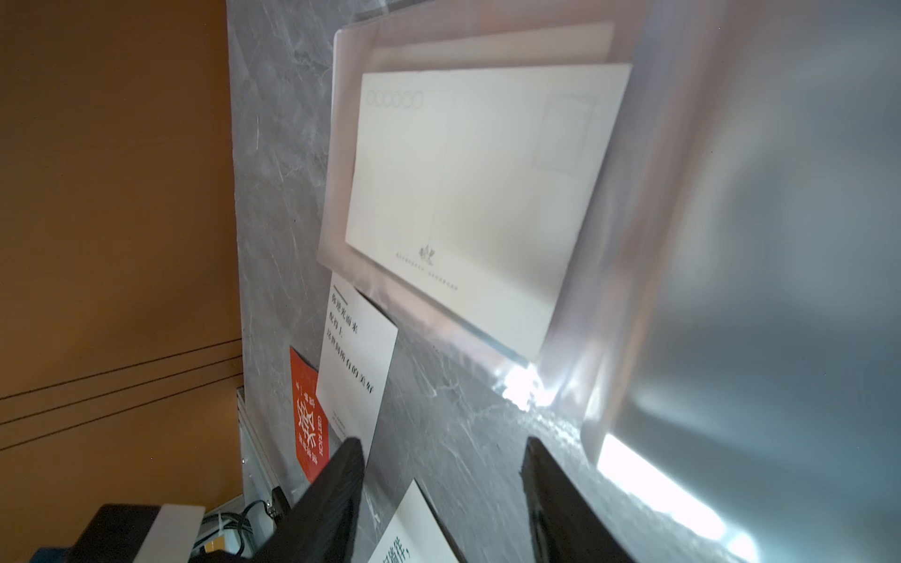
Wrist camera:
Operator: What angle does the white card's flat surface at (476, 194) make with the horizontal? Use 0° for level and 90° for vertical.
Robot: 1 degree.
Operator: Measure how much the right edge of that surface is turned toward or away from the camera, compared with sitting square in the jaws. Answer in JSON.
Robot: {"direction": "toward", "degrees": 44}
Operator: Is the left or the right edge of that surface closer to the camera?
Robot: Right.
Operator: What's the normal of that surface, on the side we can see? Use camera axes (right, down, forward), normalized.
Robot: x=-0.68, y=0.10, z=-0.72
